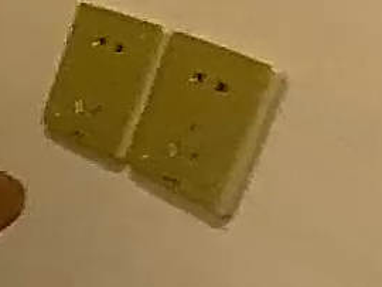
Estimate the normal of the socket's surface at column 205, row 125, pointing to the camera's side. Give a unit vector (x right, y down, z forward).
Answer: [-0.68, -0.25, -0.69]
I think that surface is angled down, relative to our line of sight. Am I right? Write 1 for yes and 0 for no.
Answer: 0
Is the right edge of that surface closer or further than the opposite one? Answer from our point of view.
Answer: Closer.
